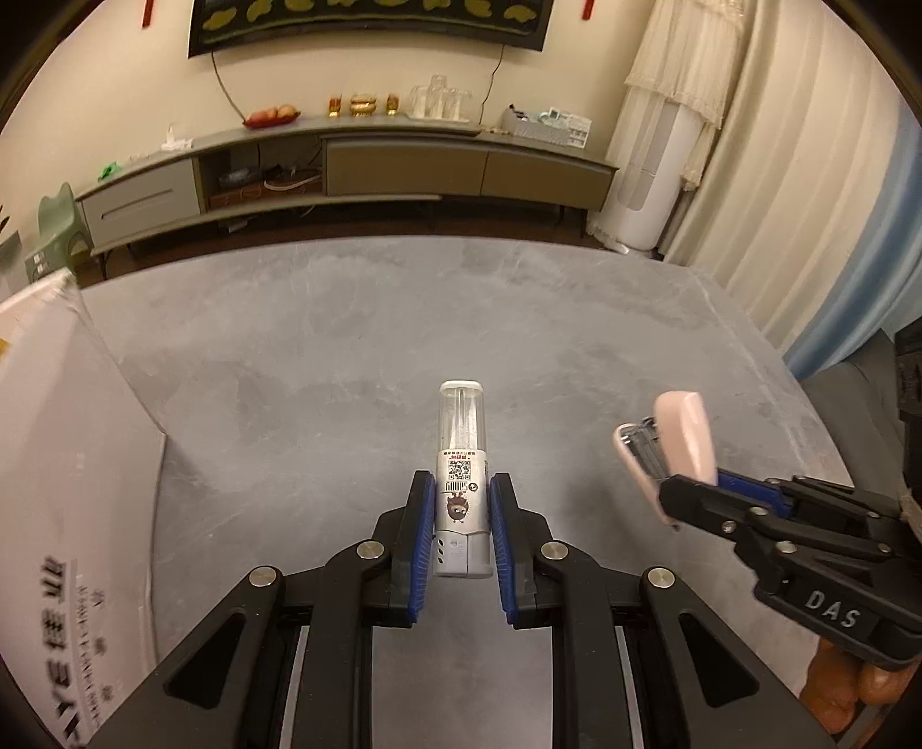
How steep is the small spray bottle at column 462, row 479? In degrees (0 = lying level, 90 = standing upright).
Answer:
1 degree
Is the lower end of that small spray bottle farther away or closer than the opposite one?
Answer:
closer
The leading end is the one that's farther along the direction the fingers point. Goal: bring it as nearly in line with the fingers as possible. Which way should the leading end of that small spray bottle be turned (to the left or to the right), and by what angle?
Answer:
turn it 1 degree to the right
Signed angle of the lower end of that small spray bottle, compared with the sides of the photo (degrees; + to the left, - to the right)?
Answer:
-1
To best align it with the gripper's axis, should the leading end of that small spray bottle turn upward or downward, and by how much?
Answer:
turn it 34 degrees downward
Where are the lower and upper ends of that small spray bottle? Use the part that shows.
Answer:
column 464, row 578 and column 460, row 379
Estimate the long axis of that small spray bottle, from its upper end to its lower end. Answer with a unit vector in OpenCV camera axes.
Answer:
x=0.01, y=0.73, z=-0.69
